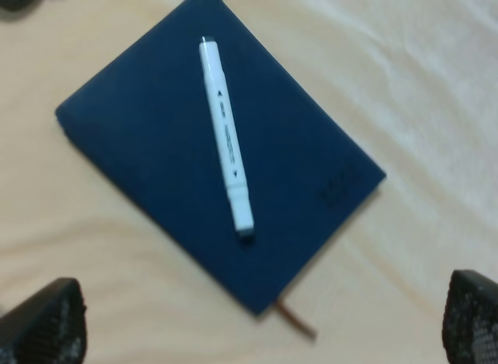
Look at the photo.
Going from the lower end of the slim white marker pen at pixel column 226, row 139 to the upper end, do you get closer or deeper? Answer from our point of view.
deeper
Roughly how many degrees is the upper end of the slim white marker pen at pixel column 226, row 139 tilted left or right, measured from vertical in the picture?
12° left
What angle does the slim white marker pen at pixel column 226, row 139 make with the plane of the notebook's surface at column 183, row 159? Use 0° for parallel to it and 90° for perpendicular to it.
1°
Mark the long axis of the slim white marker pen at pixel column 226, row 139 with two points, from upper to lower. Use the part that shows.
column 205, row 36 and column 246, row 237
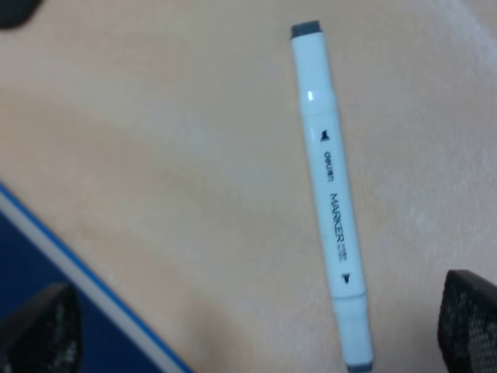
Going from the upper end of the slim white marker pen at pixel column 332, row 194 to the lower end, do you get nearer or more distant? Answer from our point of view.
more distant
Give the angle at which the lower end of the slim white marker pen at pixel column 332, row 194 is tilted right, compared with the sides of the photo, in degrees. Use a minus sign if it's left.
10
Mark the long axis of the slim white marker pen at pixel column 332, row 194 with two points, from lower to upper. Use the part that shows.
column 362, row 372 and column 303, row 23
